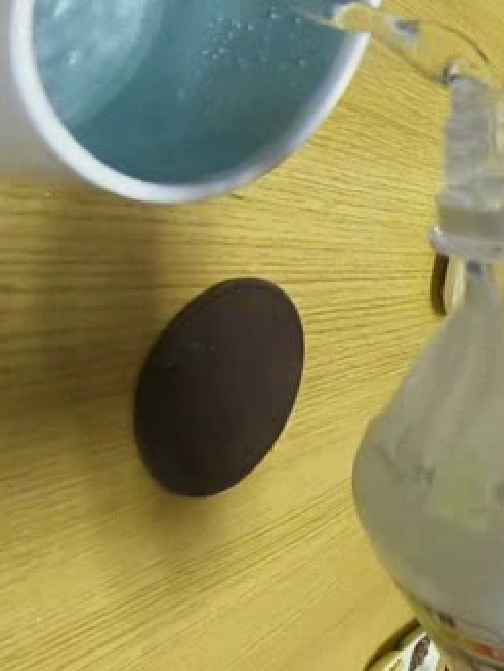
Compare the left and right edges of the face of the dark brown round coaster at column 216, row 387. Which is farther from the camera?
right
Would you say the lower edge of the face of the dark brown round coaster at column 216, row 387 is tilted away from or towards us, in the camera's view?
away
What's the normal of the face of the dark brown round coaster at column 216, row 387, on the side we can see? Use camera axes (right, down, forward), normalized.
[0.68, 0.29, -0.68]
